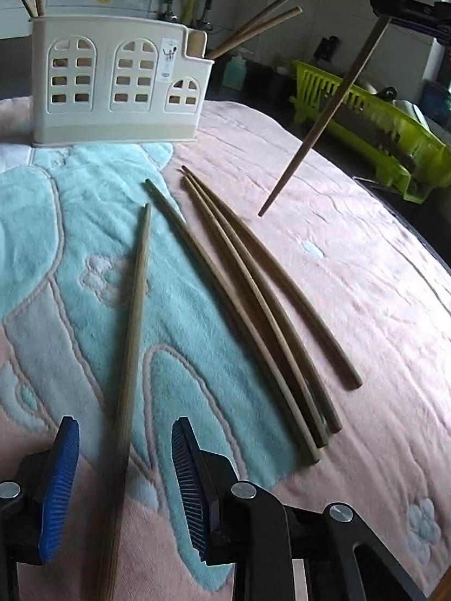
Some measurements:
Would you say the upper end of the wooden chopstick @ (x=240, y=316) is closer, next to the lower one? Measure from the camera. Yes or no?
no
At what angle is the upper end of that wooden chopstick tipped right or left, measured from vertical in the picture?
left by 31 degrees
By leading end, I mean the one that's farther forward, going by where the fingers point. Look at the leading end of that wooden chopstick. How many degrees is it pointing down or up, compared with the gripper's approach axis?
up by 42 degrees
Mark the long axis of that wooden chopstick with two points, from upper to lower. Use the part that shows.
(x=147, y=179) and (x=316, y=461)
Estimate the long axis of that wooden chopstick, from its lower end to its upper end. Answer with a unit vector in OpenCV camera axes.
[-0.45, -0.74, 0.50]
